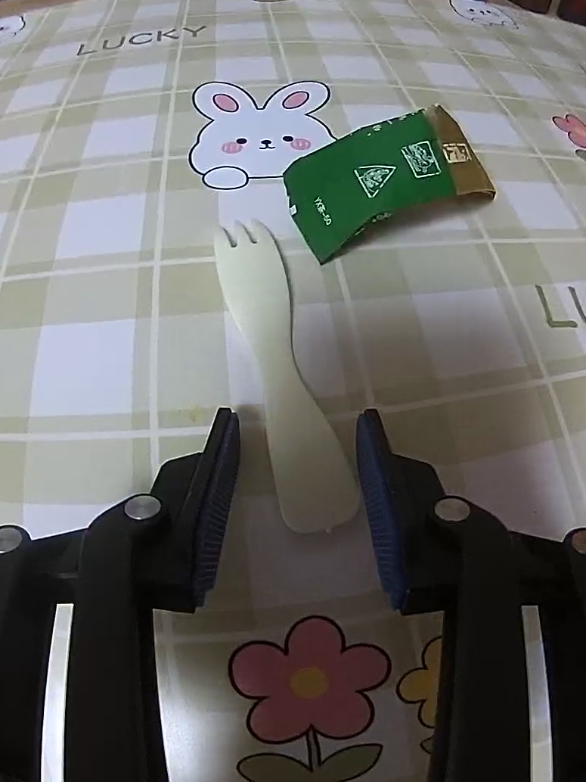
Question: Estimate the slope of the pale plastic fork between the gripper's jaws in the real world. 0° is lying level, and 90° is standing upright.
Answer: 0°

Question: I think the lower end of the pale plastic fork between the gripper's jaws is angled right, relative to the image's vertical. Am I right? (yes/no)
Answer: Yes

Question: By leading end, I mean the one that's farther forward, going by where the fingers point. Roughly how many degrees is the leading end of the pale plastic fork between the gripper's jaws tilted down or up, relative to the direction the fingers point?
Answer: 41° up

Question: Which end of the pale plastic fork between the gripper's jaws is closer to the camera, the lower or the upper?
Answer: The lower end

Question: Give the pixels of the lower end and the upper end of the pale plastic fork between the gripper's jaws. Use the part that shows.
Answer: (327,530) and (237,223)

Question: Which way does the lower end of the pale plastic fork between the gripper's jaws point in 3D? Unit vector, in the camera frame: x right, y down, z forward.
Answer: [0.27, 0.89, -0.37]

